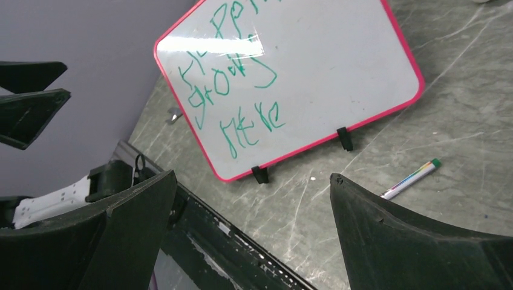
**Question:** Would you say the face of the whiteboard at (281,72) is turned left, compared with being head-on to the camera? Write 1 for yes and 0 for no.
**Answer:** 1

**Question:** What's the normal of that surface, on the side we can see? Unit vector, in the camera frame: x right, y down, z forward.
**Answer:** x=-0.41, y=0.24, z=-0.88

